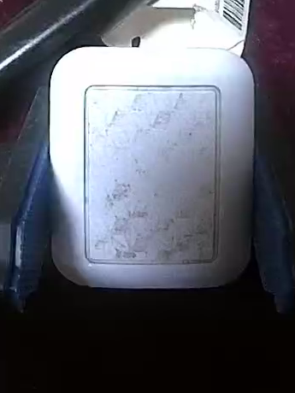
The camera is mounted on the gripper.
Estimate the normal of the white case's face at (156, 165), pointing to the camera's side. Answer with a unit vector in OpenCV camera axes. [-0.02, 0.19, -0.98]
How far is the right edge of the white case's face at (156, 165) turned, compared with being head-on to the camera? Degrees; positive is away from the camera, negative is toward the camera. 0
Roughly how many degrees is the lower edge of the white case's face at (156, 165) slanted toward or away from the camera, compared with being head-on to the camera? 7° away
